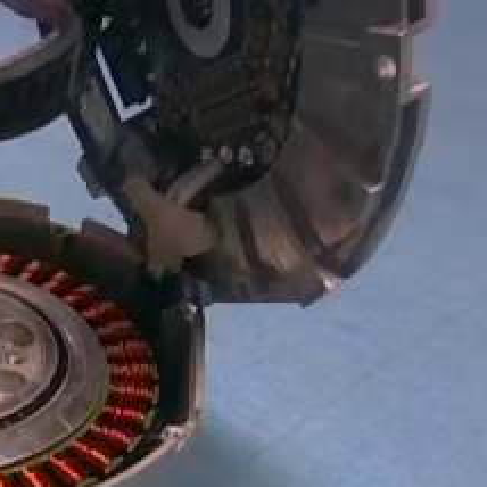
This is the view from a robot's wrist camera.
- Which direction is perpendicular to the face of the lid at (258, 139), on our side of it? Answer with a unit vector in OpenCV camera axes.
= (-0.74, 0.28, -0.61)
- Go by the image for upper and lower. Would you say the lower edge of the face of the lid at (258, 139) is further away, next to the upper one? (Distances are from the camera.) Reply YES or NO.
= YES
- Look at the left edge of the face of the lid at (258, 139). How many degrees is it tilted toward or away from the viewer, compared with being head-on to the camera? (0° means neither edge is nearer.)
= Away from the viewer by 49°
